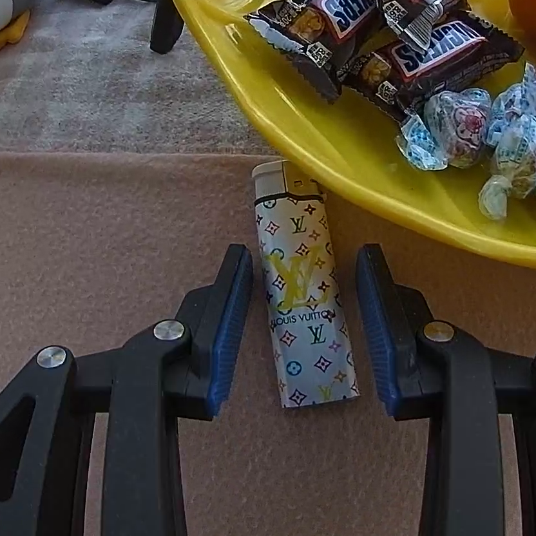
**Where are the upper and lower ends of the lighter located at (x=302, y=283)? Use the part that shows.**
(x=282, y=161) and (x=323, y=404)

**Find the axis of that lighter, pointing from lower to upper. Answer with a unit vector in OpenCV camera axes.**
x=-0.12, y=-0.95, z=0.29

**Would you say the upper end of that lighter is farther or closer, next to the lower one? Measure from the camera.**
Farther

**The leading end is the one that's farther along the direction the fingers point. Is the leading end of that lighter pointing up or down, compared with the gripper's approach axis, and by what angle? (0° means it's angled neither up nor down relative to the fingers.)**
Up by 42 degrees

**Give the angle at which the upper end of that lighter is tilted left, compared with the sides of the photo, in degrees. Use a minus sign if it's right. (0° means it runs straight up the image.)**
10

